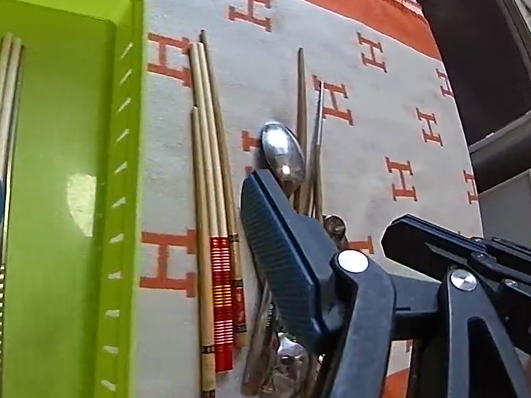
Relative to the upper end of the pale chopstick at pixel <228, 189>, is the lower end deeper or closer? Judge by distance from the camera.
Closer.
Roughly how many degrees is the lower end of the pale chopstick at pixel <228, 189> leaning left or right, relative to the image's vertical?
7 deg right.
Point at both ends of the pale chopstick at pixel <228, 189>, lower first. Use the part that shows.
<242, 348> and <203, 29>
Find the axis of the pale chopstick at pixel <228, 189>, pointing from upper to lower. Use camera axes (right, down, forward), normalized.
(0.16, 0.97, -0.19)
